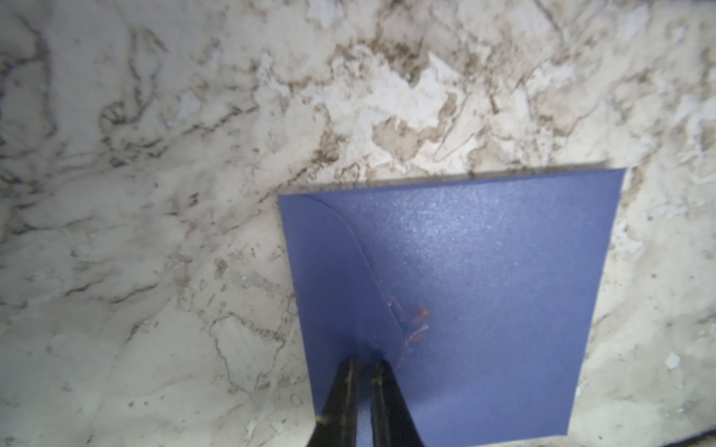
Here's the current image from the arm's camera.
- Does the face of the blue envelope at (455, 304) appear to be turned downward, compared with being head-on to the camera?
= Yes.
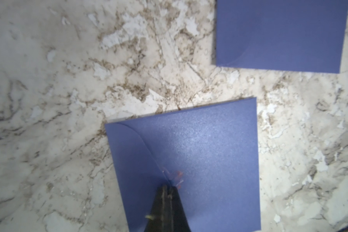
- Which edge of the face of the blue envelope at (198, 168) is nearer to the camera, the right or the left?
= The left edge.
